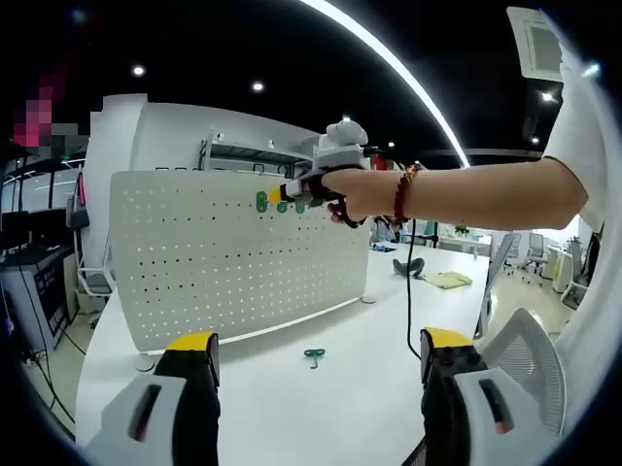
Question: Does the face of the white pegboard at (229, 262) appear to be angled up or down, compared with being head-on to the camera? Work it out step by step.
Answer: Normal (right, down, forward): [0.62, 0.11, -0.78]
Result: Down.

